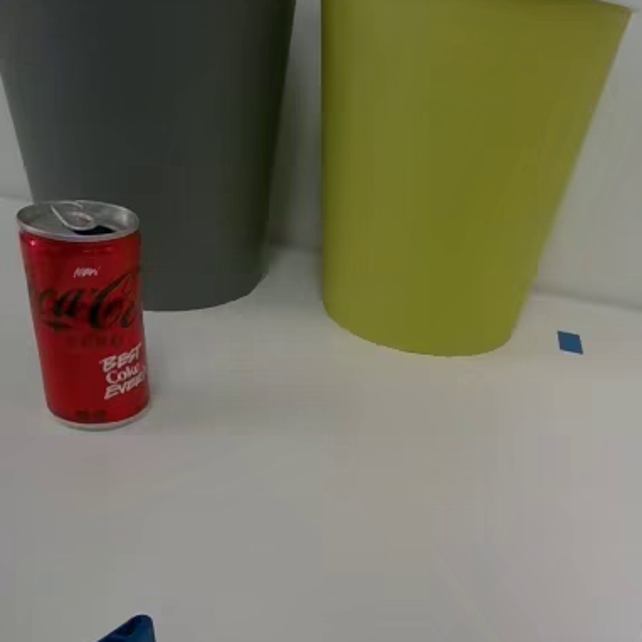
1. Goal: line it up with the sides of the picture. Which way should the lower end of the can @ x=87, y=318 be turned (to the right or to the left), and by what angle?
Turn it left by 6°
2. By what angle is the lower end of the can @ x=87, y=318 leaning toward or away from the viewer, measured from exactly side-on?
Away by 25°
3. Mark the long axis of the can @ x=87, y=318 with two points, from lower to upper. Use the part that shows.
x=98, y=429 and x=75, y=200
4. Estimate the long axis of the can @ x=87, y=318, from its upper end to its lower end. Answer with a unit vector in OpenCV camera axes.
[-0.10, 0.91, 0.40]
